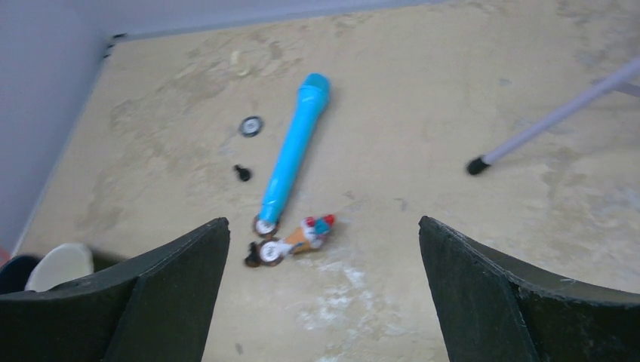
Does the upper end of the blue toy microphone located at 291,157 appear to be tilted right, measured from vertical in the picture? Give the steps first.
Ends: upper 321,75; lower 261,237
Result: yes
